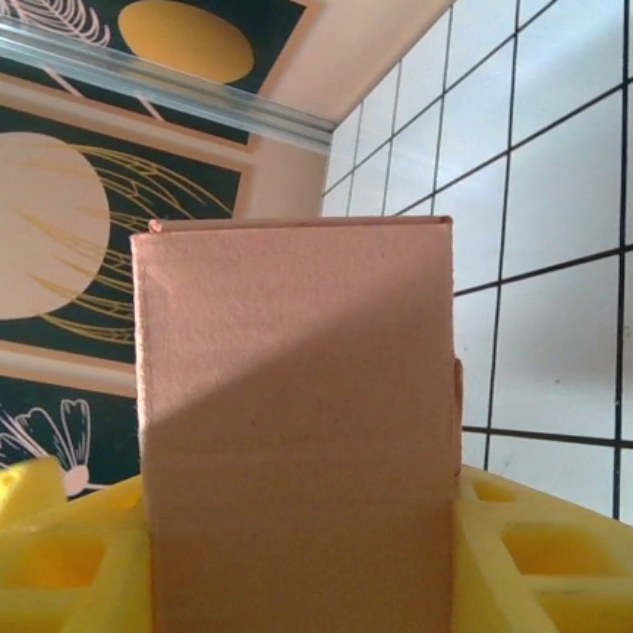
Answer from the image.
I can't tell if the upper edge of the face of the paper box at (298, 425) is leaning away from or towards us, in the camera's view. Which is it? towards us
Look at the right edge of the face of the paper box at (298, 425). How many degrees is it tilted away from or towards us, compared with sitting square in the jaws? 4 degrees away from us
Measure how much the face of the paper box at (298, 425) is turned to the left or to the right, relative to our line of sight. 4 degrees to the right
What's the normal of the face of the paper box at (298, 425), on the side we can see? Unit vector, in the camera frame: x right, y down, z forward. x=0.11, y=0.10, z=-0.99
